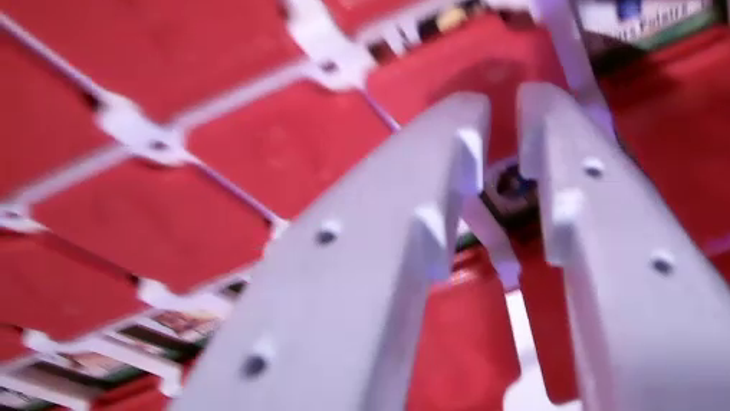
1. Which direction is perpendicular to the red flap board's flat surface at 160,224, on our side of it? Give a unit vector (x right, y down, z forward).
[0.07, 0.81, -0.58]
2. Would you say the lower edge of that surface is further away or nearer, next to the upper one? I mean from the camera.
Further away
